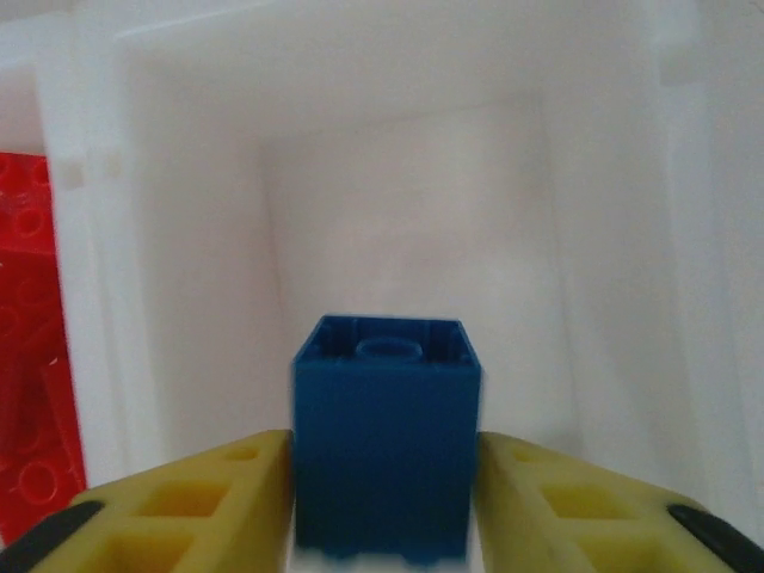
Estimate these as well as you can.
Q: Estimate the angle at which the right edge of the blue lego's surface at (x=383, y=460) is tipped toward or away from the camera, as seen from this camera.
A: toward the camera by 2 degrees
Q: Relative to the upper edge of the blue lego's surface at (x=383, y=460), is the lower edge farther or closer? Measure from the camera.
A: farther
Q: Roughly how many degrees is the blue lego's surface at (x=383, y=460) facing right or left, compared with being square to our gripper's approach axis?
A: left by 1 degree
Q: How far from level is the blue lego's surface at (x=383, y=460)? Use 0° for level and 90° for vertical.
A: 11 degrees
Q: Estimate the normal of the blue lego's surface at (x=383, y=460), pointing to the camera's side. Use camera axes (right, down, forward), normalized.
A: x=-0.03, y=0.19, z=-0.98
